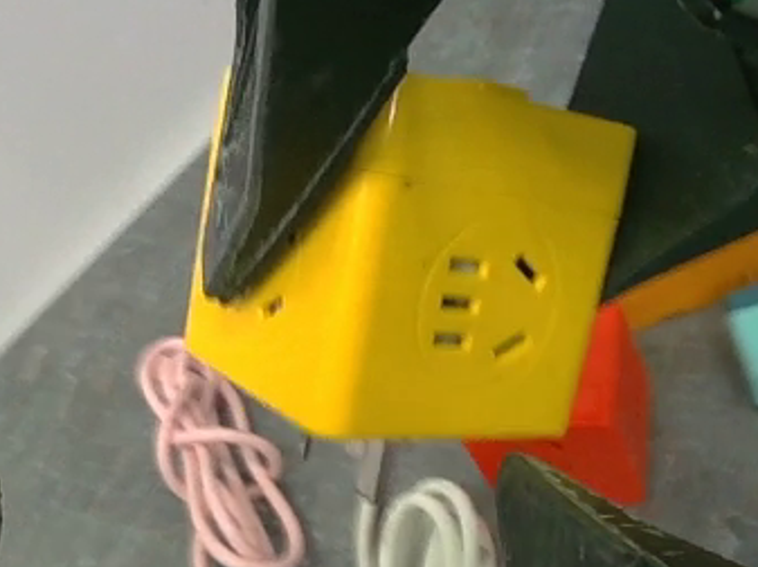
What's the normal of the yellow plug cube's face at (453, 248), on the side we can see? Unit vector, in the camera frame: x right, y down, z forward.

[0.52, 0.18, -0.84]

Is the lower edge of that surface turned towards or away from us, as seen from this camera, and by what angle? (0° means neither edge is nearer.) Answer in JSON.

{"direction": "away", "degrees": 11}

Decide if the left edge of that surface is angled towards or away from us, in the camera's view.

Towards.

